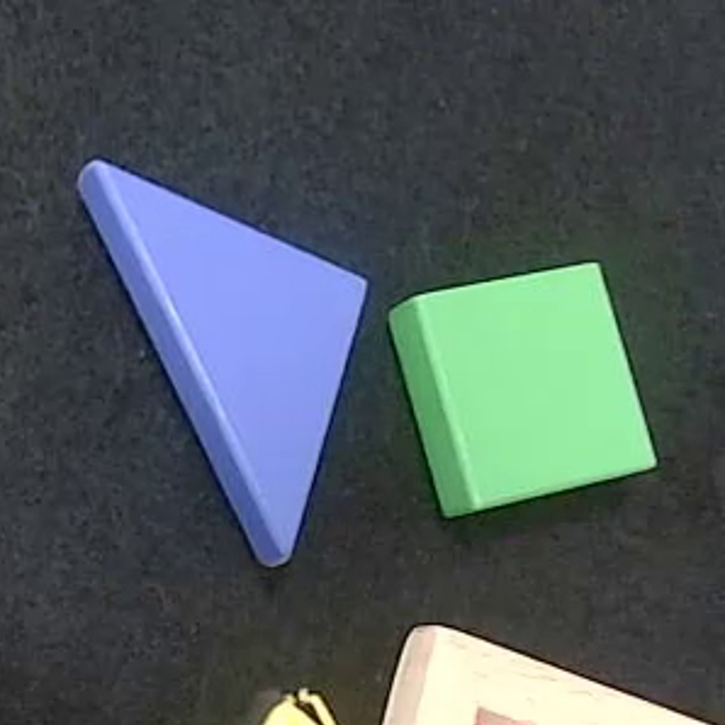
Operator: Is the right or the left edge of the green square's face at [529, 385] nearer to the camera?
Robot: The left edge
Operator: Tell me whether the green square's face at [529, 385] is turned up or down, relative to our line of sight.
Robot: Up
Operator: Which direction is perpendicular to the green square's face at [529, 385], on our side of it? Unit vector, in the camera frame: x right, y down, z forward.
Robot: (0.51, -0.26, -0.82)
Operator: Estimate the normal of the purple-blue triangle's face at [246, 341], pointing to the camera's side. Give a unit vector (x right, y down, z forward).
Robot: (0.53, -0.30, -0.79)
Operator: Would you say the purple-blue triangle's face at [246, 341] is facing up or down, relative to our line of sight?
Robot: Up
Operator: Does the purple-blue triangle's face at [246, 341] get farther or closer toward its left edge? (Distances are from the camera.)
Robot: Closer
